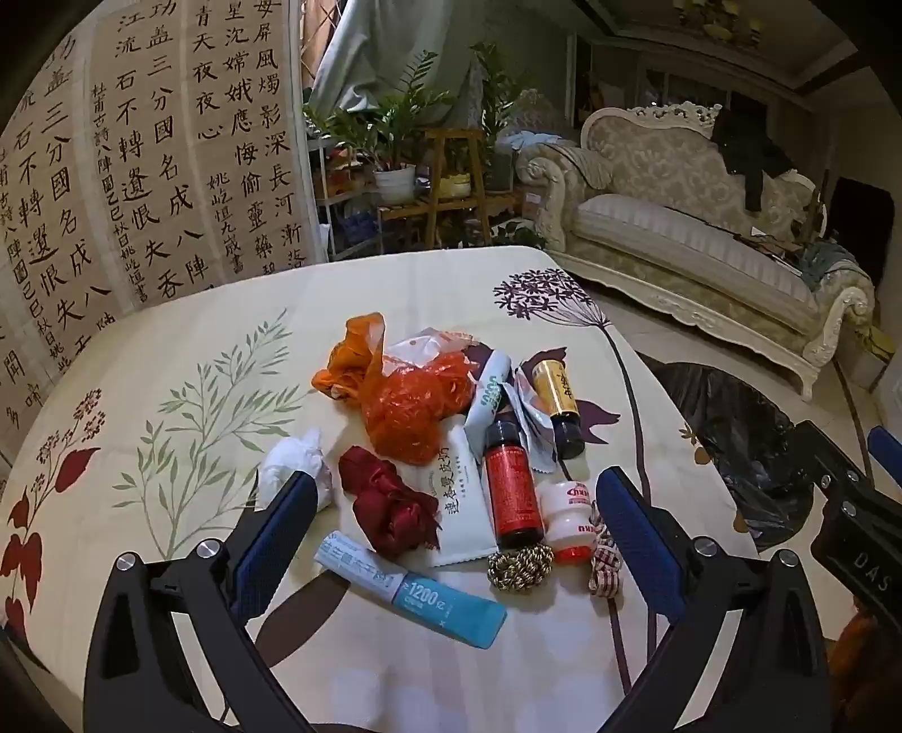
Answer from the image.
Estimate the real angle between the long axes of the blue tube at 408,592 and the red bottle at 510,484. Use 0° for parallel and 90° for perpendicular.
60°

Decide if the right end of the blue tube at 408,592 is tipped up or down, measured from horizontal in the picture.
Down

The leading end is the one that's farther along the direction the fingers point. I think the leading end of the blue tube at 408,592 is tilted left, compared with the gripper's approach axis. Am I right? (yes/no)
Yes

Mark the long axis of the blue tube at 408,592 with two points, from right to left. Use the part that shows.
499,630 and 321,543

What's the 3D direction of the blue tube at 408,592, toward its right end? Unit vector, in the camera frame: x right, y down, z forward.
x=0.91, y=0.33, z=-0.27

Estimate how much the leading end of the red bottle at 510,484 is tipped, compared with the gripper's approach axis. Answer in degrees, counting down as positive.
-27

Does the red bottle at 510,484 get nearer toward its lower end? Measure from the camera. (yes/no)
Yes

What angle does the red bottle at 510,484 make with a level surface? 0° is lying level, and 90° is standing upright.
0°

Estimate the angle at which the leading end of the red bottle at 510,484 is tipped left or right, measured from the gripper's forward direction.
Left by 6°

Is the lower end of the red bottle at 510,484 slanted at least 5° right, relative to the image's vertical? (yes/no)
Yes

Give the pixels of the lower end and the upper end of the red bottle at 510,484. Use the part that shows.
525,547 and 495,420

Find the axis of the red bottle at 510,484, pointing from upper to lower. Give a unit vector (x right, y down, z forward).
x=0.10, y=0.64, z=-0.76

